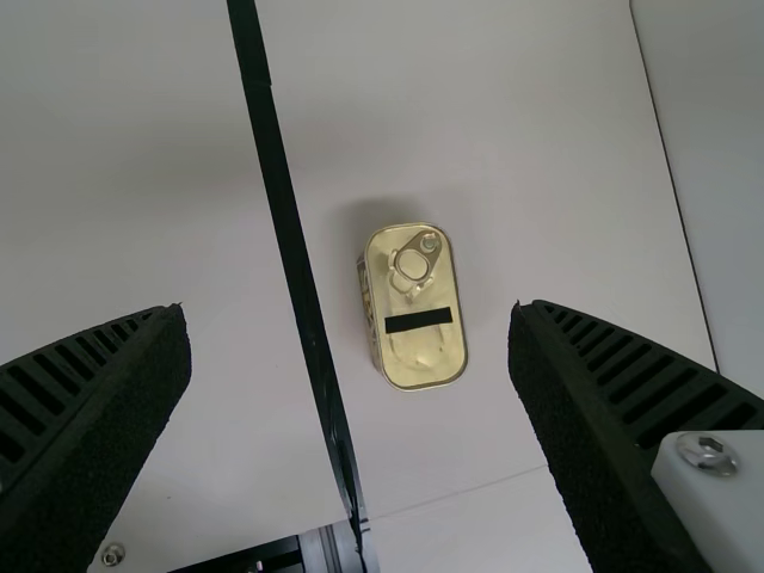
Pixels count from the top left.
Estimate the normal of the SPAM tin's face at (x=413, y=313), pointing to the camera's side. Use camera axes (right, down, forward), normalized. x=0.17, y=-0.07, z=-0.98
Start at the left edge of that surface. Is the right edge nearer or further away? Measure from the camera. Further away.
